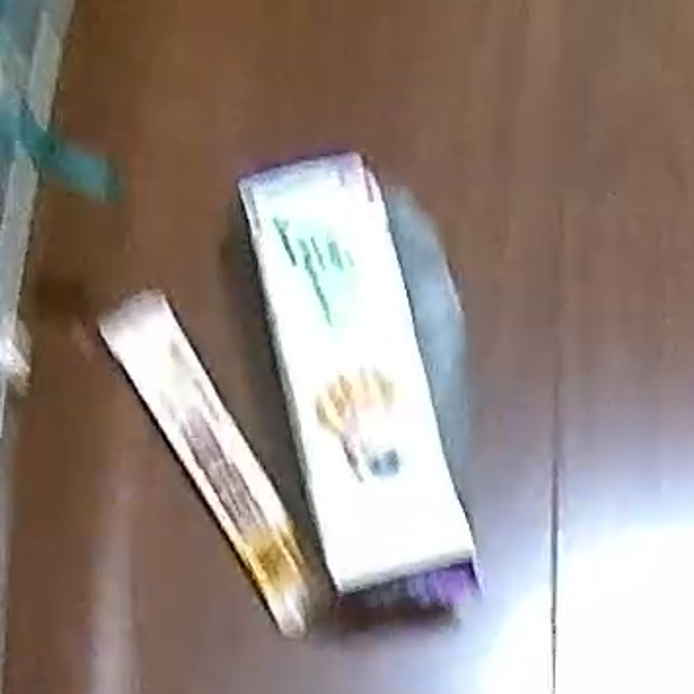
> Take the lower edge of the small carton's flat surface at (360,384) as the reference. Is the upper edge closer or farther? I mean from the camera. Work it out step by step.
Normal (right, down, forward): [-0.04, -0.36, -0.93]
Result: Farther.
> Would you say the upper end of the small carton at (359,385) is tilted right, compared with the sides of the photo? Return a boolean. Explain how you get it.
Ends: upper (308,160); lower (414,610)
Result: False
